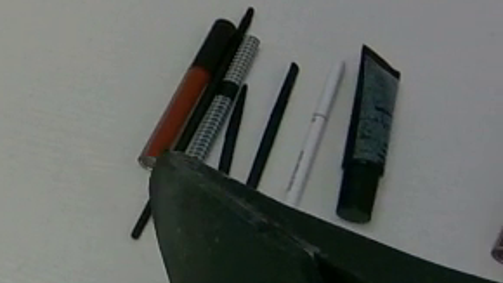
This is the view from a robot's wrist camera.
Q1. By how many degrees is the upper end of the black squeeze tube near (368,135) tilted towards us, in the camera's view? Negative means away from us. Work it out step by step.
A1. Ends: upper (382,47); lower (354,222)
Axis, lower to upper (right, down, forward): (0.21, -0.83, 0.51)
Result: -33

